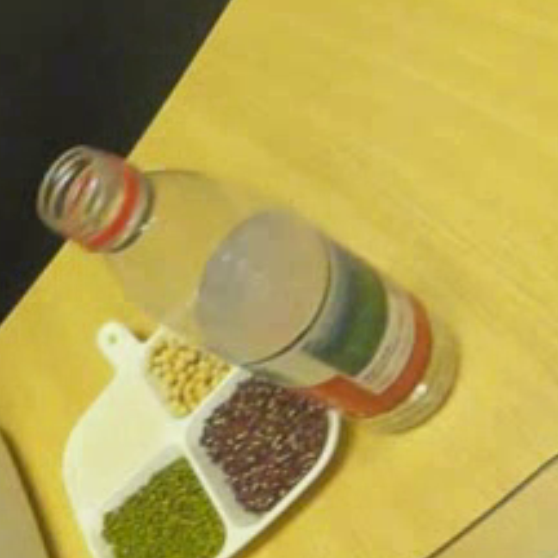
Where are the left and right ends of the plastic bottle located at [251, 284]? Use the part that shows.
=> [49, 169] and [436, 410]
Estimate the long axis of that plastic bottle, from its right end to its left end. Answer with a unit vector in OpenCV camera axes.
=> [-0.69, -0.45, -0.57]
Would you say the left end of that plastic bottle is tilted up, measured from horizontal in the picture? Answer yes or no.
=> Yes
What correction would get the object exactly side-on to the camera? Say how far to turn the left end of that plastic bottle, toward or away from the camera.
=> Turn it 37 deg away from the camera
